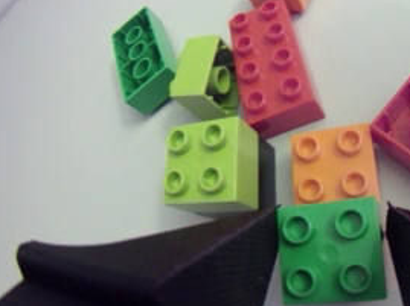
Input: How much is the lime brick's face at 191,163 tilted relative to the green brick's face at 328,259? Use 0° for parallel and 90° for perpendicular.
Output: 7 degrees
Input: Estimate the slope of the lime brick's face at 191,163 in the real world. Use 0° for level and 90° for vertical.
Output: 3 degrees
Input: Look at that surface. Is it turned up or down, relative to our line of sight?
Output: Up
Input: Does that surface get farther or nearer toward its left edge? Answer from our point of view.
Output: Farther
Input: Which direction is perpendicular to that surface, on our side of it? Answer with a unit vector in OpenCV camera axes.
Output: x=-0.49, y=-0.28, z=-0.83
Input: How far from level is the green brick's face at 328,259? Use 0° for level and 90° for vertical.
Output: 10 degrees
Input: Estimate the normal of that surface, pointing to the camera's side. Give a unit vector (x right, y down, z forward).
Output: x=-0.43, y=-0.19, z=-0.88
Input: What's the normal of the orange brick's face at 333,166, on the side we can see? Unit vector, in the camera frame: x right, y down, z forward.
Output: x=-0.51, y=-0.32, z=-0.80
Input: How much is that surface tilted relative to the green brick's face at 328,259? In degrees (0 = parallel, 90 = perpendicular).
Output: 10 degrees
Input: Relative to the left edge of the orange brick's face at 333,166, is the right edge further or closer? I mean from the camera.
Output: Closer
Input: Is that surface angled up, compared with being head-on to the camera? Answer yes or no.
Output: Yes
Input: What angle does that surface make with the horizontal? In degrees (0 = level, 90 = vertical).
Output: 2 degrees
